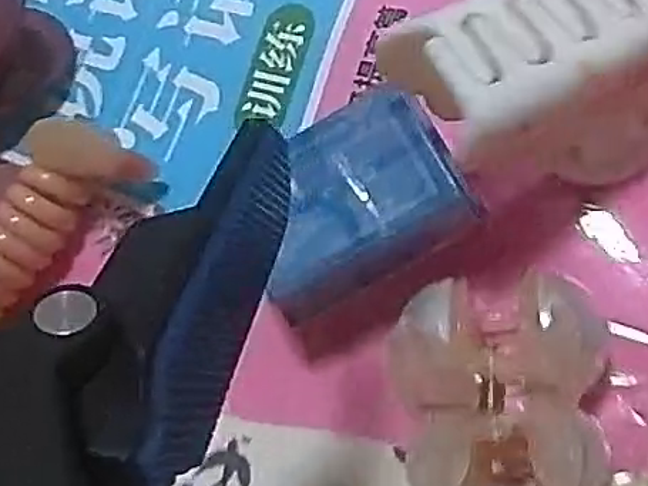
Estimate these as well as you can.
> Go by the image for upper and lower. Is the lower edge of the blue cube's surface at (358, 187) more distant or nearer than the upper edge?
nearer
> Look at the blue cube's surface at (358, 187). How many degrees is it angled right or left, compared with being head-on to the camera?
left by 18 degrees
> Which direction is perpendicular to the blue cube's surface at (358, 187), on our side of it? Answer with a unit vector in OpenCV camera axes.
[-0.34, -0.18, -0.92]
